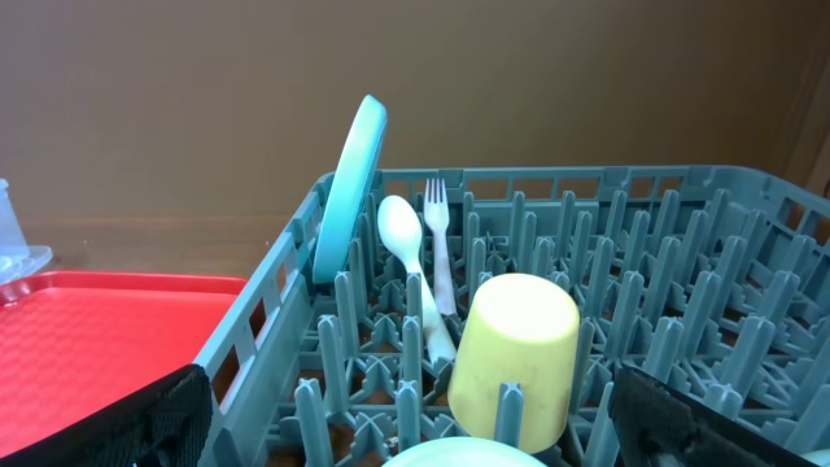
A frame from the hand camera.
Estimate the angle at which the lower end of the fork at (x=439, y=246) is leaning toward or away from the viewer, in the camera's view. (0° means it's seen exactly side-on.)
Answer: 25° toward
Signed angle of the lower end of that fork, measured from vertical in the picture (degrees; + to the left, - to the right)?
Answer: -5
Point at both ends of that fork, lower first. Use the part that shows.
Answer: (x=445, y=315) and (x=434, y=179)
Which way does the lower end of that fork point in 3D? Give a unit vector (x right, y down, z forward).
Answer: [0.05, 0.89, -0.45]
